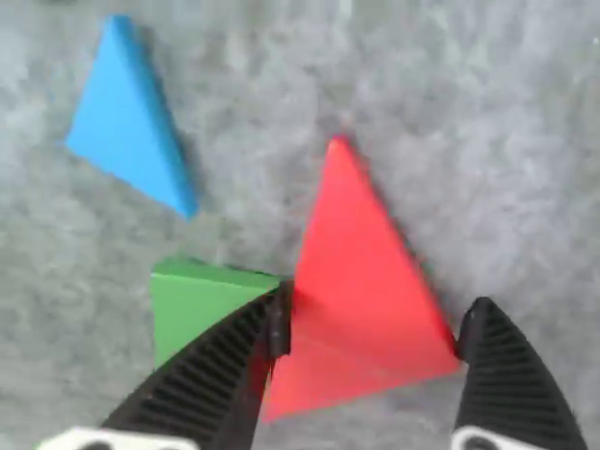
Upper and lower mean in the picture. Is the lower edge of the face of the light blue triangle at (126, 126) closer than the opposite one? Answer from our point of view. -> no
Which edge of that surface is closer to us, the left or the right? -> right
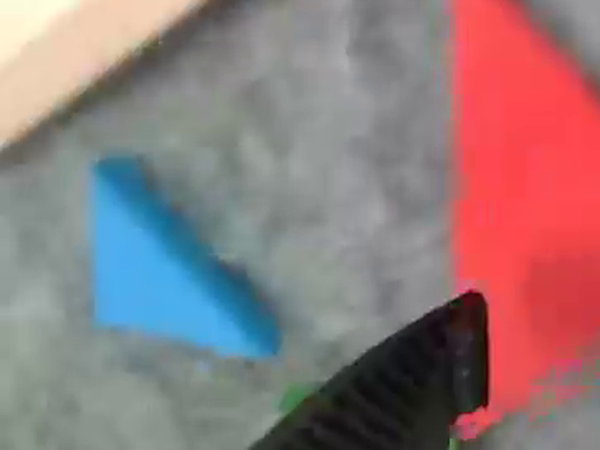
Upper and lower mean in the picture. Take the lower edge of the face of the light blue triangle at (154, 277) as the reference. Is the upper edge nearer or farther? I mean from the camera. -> nearer
